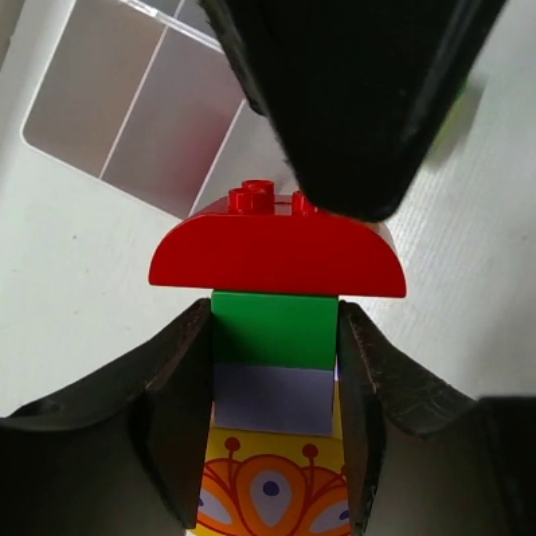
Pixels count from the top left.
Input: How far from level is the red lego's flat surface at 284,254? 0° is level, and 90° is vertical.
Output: 25°
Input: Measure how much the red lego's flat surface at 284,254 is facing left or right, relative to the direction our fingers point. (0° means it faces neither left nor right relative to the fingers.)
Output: 6° left
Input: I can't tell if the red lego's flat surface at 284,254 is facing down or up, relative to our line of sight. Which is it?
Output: down
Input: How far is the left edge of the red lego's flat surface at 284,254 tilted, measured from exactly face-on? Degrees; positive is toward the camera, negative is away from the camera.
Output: -7
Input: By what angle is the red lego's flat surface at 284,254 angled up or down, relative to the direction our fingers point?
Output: 37° up
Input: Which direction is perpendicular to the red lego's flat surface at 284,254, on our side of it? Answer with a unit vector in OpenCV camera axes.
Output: (-0.15, 0.26, -0.95)
